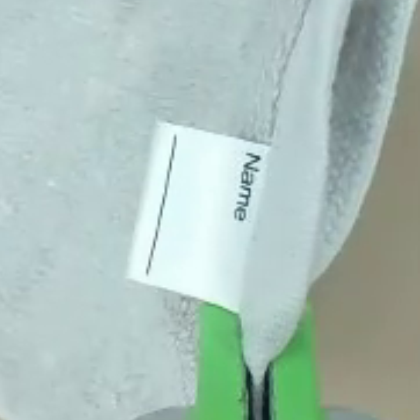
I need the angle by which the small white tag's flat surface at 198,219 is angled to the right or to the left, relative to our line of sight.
27° left

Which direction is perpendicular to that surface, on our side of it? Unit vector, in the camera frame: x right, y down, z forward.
x=-0.44, y=-0.01, z=-0.90

